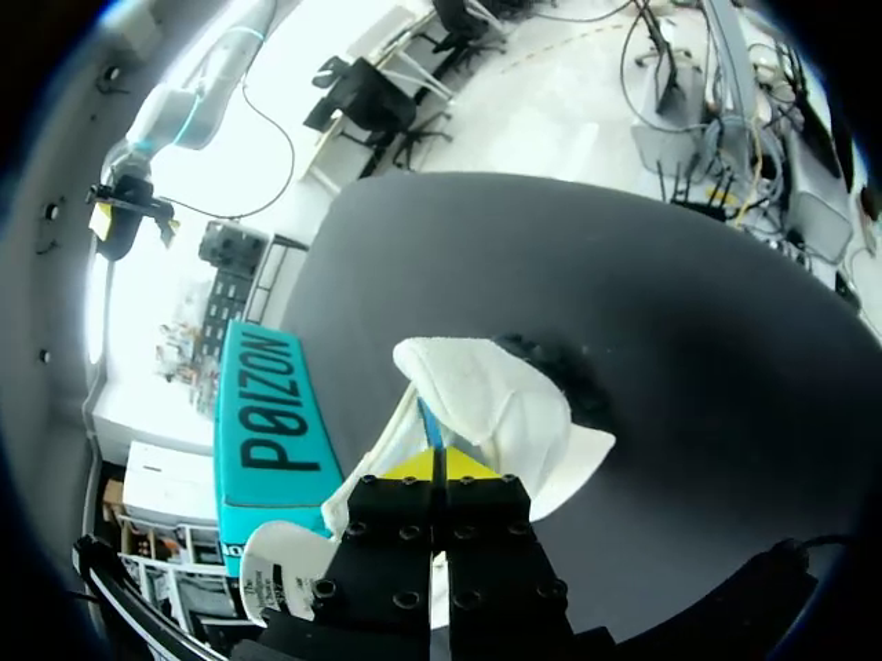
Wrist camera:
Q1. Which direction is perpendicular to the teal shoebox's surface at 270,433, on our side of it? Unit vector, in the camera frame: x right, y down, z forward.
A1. [0.50, -0.84, -0.24]

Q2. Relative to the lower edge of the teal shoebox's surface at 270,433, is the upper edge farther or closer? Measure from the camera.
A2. farther

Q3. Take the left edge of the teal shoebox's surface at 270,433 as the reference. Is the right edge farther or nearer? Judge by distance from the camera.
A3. farther

